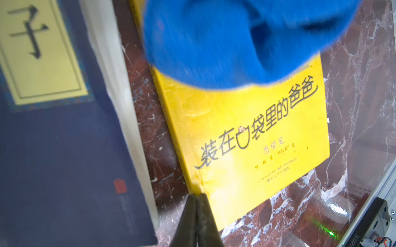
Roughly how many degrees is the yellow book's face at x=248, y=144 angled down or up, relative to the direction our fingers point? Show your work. Normal (right, down, forward): x=0.36, y=0.12, z=-0.93
Fingers: x=-0.01, y=-0.46, z=0.89
Result: 20 deg up.
